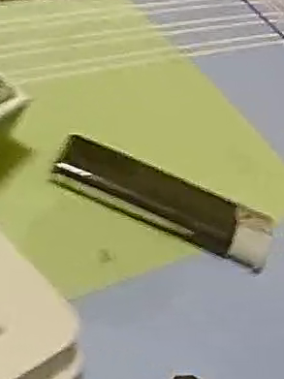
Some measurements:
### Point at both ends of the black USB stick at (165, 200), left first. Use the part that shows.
(58, 151) and (271, 250)

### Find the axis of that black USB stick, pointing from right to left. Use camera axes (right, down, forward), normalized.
(-0.91, -0.41, -0.01)

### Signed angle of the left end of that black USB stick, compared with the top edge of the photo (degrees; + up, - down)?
25

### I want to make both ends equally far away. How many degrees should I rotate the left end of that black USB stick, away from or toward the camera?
turn it 2° away from the camera

